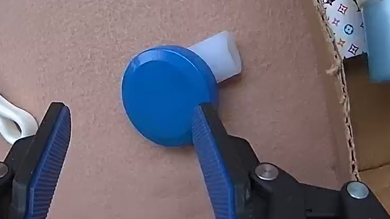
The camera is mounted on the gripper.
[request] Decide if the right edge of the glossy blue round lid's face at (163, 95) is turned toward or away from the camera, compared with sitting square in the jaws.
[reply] Toward the camera
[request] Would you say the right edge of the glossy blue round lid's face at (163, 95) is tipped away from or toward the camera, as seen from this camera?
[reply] Toward the camera
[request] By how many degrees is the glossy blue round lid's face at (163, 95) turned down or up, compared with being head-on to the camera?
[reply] Down by 16 degrees
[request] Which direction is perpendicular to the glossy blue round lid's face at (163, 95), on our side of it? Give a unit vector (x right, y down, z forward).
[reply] x=-0.41, y=0.29, z=-0.87
